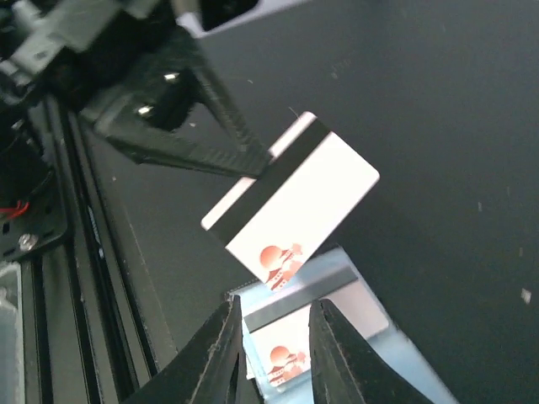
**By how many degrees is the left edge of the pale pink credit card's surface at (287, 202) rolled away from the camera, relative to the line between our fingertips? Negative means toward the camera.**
-3

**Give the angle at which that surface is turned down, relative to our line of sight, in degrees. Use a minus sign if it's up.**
-9

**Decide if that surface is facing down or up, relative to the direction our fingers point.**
up

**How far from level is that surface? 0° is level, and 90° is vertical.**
34 degrees

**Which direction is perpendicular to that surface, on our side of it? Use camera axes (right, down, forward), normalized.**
(0.04, -0.16, -0.99)

